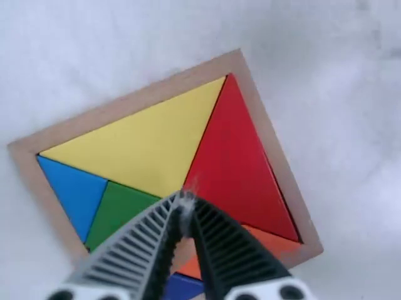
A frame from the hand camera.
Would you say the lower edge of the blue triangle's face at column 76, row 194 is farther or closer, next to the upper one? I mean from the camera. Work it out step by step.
Normal (right, down, forward): x=0.08, y=0.08, z=-0.99
Result: farther
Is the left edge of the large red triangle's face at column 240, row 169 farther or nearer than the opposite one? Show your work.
Normal (right, down, forward): x=0.13, y=0.03, z=-0.99
Result: nearer
